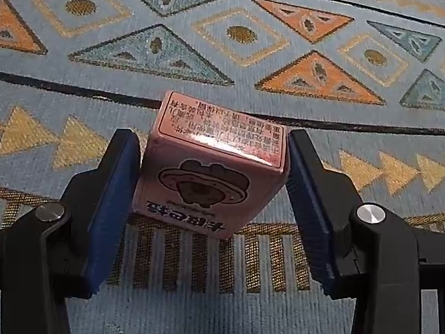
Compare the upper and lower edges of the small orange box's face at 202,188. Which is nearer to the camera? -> upper
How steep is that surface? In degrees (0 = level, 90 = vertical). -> 87 deg
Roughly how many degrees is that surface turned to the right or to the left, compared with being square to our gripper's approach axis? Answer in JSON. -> {"direction": "left", "degrees": 12}
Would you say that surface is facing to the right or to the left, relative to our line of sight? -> left
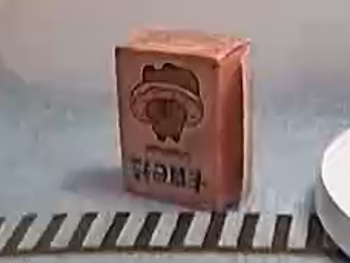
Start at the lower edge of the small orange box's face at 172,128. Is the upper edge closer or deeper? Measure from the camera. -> closer
